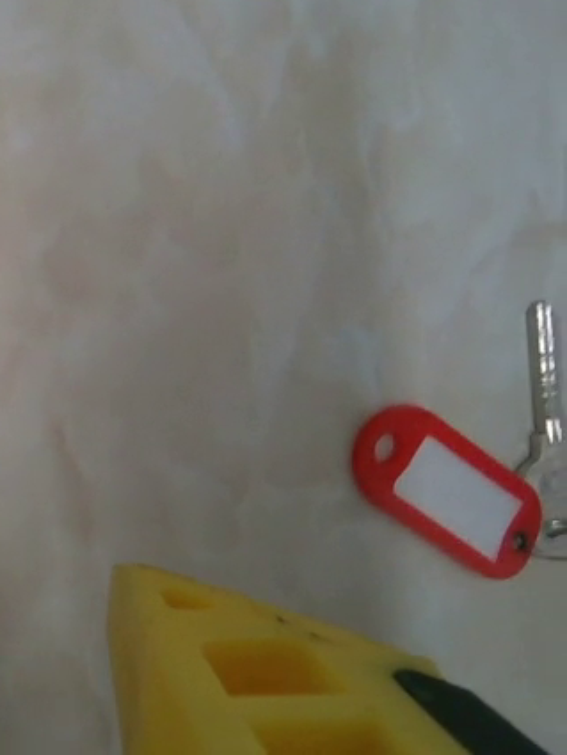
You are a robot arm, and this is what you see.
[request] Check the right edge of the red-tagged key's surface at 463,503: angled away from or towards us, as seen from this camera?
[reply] away
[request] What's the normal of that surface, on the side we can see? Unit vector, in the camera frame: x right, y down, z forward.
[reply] [0.59, 0.05, -0.80]
